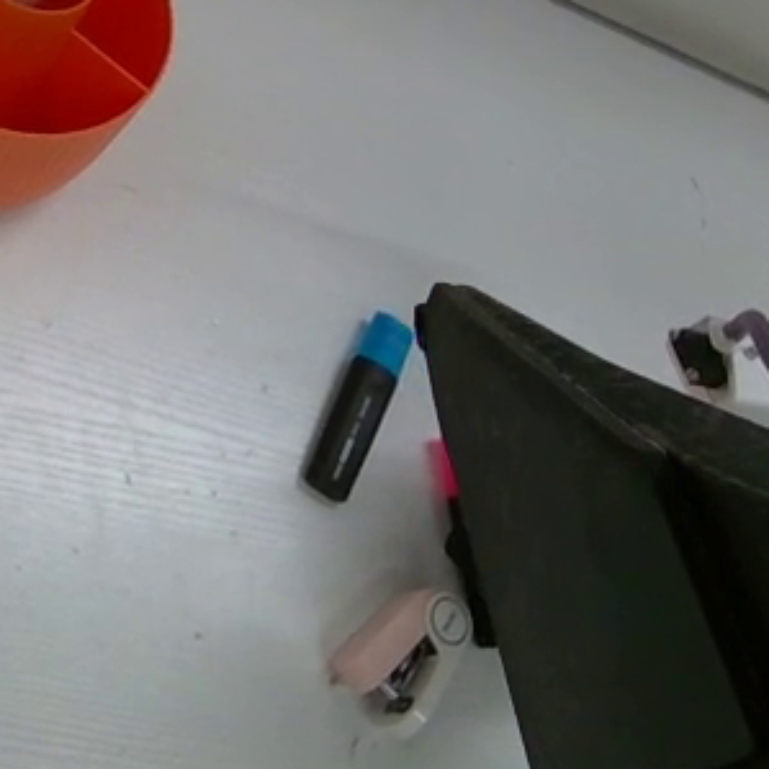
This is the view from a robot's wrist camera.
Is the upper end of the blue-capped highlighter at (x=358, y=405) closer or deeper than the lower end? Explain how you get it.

Ends: upper (x=396, y=317); lower (x=319, y=494)
Axis, lower to upper (right, down, forward): (0.35, -0.81, 0.47)
Result: Deeper

